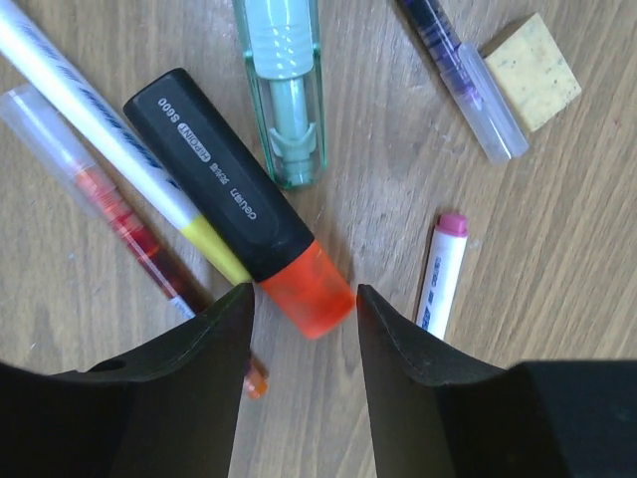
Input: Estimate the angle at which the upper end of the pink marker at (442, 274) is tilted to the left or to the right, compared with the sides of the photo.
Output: to the right by 12 deg
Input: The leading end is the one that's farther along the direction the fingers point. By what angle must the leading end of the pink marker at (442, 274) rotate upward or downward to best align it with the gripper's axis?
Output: turn it downward by 61 deg
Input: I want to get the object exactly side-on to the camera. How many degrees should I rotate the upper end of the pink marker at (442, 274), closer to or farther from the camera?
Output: turn it farther from the camera by 23 deg
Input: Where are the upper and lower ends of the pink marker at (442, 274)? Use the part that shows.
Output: (454, 213) and (429, 336)
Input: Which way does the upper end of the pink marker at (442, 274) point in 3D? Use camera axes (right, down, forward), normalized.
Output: (0.07, -0.94, -0.35)
